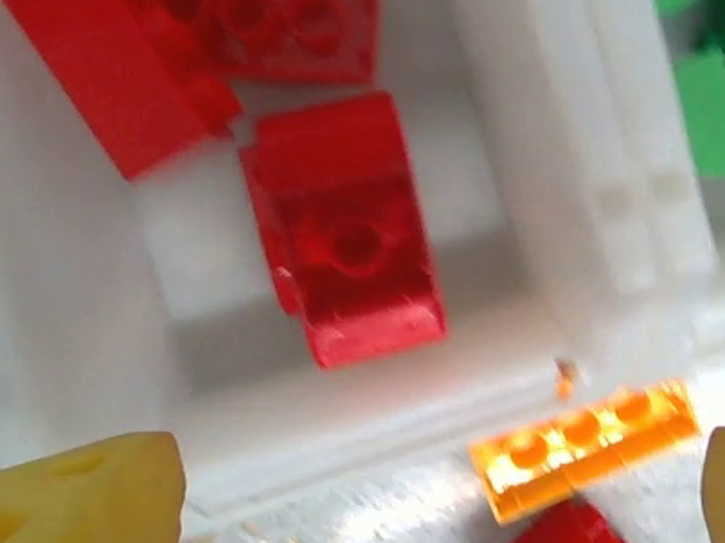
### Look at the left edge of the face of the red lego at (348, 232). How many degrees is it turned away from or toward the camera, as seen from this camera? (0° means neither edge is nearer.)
Away by 2 degrees.

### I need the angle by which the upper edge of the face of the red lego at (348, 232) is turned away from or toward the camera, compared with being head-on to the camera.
Toward by 7 degrees.

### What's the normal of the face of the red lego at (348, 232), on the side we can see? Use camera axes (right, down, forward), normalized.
[-0.01, 0.17, -0.99]

